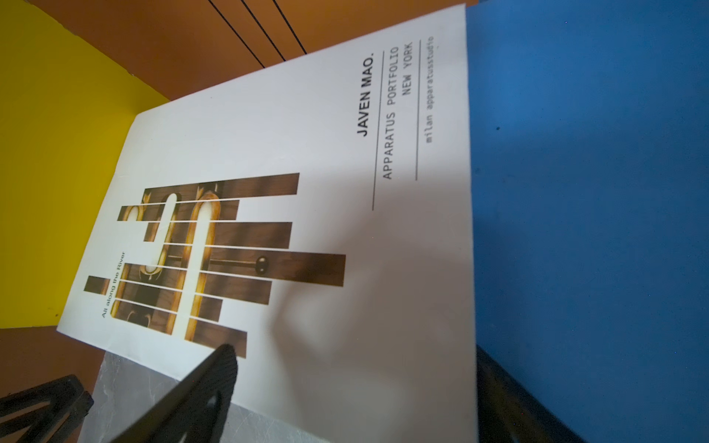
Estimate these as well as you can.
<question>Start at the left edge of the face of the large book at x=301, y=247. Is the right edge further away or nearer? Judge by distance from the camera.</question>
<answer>nearer</answer>
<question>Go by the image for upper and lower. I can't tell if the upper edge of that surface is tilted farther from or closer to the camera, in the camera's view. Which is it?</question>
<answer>farther</answer>
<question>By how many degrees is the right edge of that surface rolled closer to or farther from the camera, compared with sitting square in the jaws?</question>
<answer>closer by 24°</answer>
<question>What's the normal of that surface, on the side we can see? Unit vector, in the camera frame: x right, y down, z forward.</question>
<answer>x=-0.38, y=-0.24, z=-0.90</answer>
